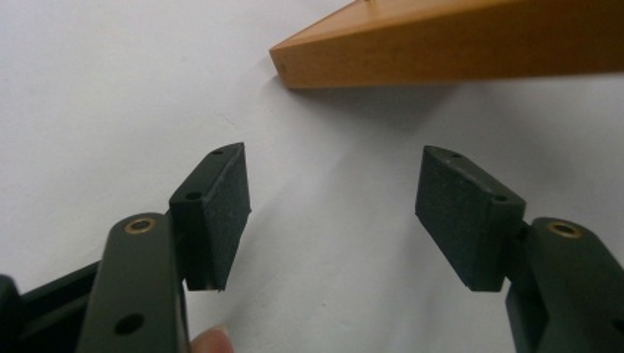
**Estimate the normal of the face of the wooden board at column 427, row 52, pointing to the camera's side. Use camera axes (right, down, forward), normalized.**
(-0.73, 0.55, -0.41)

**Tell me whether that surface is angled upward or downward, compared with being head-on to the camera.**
down

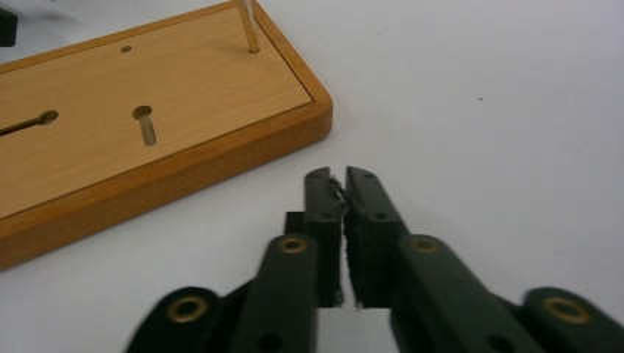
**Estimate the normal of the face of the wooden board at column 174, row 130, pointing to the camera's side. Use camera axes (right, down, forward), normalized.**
(-0.02, -0.54, -0.84)

